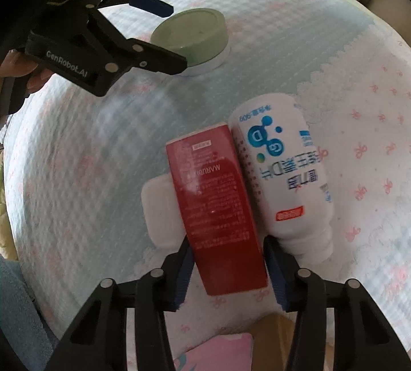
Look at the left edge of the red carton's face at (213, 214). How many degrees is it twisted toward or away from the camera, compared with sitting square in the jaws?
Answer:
Away by 7°.
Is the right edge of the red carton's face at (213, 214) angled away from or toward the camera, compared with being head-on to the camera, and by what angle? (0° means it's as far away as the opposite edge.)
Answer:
Toward by 12°.
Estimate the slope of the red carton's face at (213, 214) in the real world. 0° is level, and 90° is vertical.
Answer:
4°.
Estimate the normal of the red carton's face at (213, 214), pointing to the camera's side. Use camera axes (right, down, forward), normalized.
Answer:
[-0.25, 0.03, -0.97]
